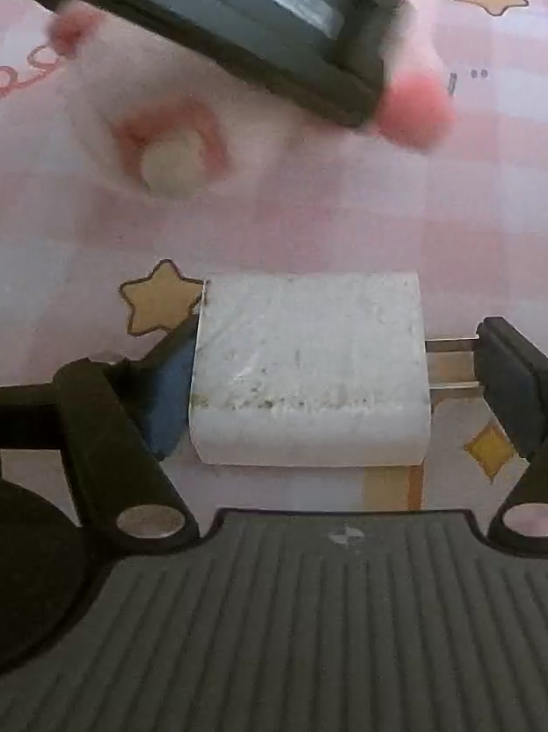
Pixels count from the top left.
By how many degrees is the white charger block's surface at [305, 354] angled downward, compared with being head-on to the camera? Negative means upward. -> -28
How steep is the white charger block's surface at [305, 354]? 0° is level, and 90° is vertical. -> 2°.
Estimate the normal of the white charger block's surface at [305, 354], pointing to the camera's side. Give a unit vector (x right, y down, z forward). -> [-0.03, -0.45, -0.89]
